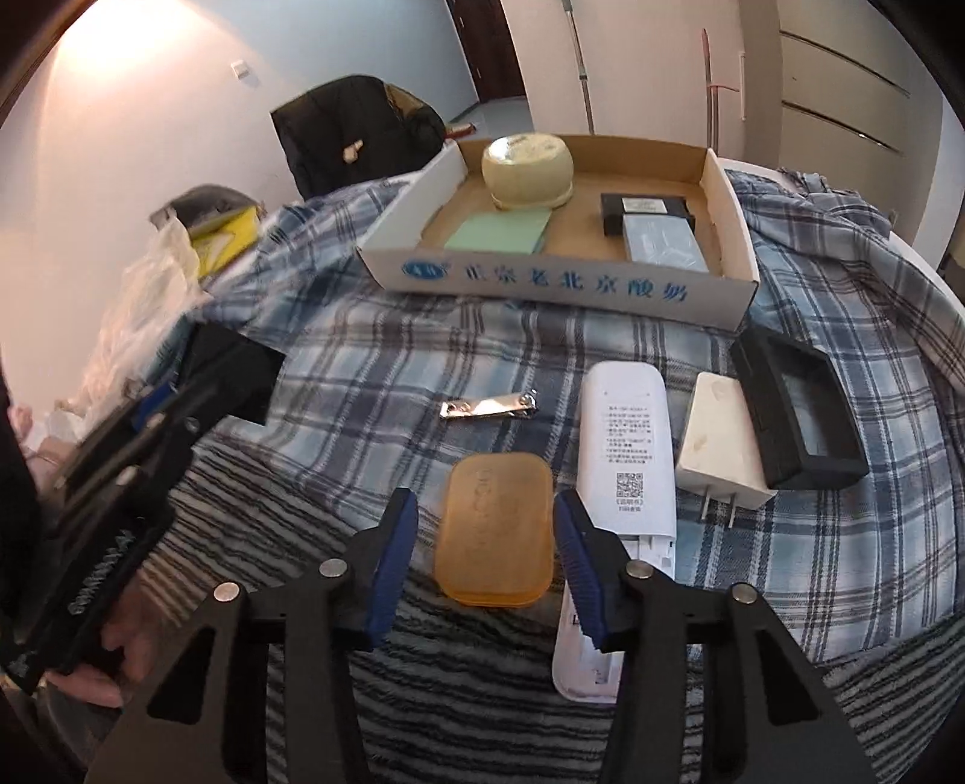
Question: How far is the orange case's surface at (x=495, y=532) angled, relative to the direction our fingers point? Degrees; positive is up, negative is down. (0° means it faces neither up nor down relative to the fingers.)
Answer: 44

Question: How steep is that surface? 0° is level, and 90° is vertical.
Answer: 4°

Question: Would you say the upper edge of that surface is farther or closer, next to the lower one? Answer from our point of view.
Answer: Farther

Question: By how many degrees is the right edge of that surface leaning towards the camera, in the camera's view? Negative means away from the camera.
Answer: 10

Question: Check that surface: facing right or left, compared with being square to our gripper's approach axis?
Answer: Left

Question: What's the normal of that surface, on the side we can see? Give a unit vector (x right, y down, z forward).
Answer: x=-0.20, y=-0.51, z=-0.84

